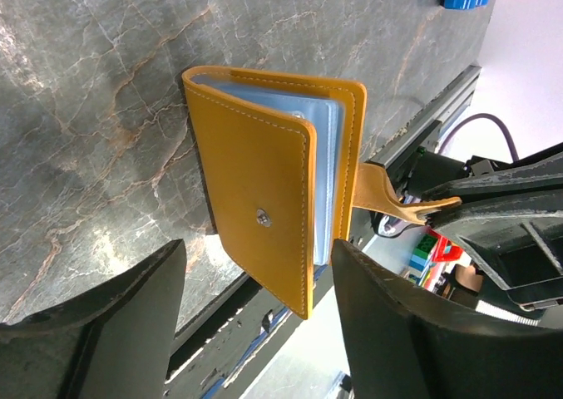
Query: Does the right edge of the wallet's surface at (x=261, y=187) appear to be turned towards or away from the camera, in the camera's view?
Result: Towards
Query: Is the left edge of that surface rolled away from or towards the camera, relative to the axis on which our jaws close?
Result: Away
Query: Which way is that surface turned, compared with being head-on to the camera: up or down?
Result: Down
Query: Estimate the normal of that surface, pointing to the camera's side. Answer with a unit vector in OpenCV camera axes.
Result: (-0.73, 0.47, -0.50)
